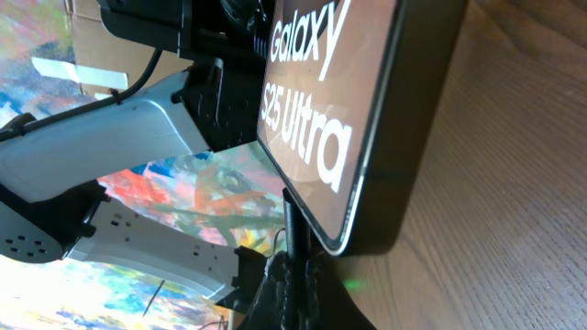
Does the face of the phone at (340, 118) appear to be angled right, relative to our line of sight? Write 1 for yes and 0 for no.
0

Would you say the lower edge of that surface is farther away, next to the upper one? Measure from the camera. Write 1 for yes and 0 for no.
0

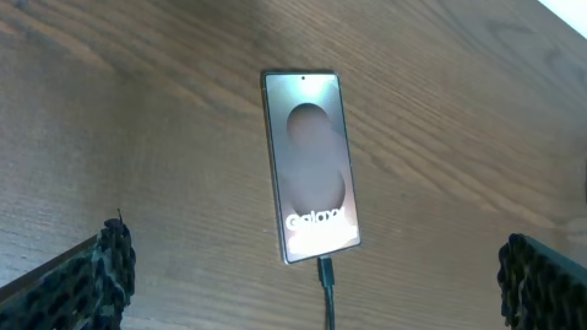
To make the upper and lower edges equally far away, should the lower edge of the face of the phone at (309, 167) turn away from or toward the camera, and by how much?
Turn it away from the camera by 4°

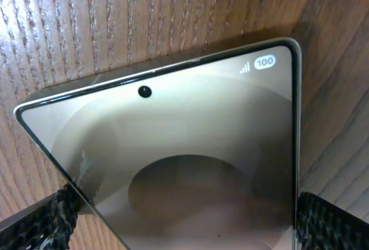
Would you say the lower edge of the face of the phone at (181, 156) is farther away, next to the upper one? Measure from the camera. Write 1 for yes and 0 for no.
1

